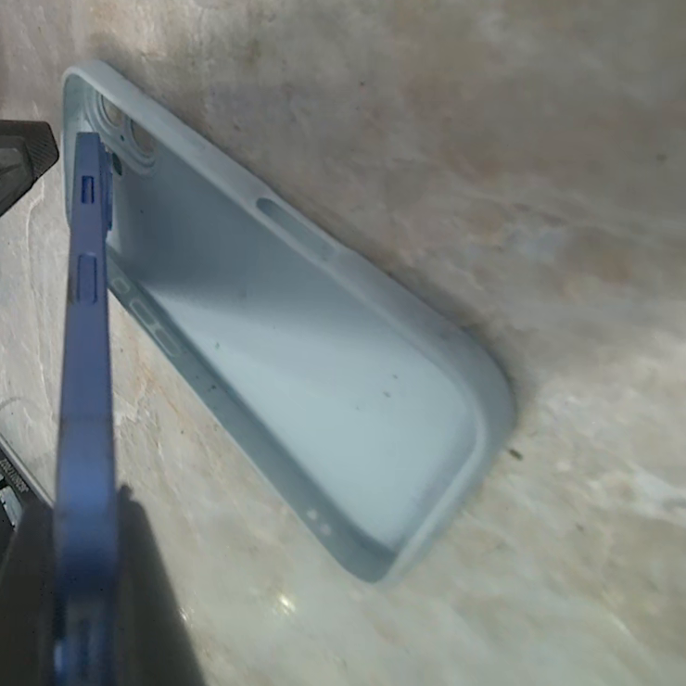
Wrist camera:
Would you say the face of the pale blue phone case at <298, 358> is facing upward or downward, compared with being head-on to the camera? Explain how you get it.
Normal (right, down, forward): x=-0.63, y=0.42, z=-0.65
Result: down
